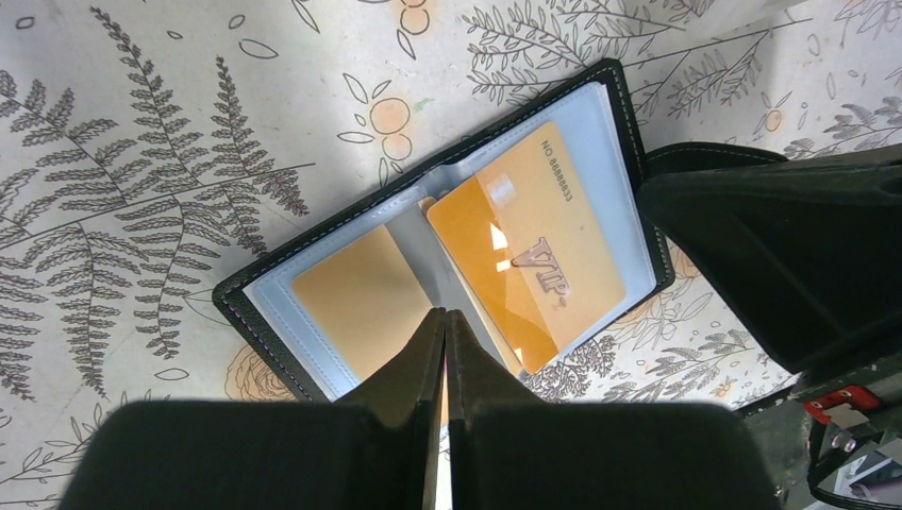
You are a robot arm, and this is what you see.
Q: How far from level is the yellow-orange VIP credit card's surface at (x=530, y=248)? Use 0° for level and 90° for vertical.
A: 3°
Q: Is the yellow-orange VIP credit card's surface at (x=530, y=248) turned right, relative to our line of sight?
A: Yes
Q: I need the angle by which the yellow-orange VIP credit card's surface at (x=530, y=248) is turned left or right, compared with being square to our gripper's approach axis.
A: 25° right
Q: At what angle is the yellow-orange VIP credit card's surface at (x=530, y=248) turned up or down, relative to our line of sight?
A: 19° down
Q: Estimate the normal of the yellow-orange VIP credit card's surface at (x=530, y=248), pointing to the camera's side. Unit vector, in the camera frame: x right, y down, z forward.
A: (0.37, 0.30, -0.88)
